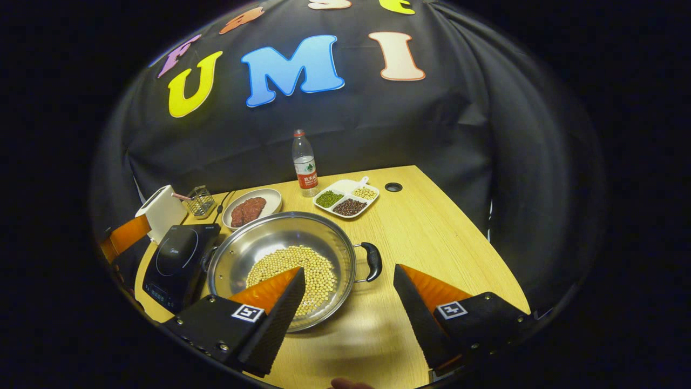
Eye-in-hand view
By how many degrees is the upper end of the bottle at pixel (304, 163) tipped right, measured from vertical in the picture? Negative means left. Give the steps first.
Ends: upper (297, 129); lower (312, 196)
Result: -12
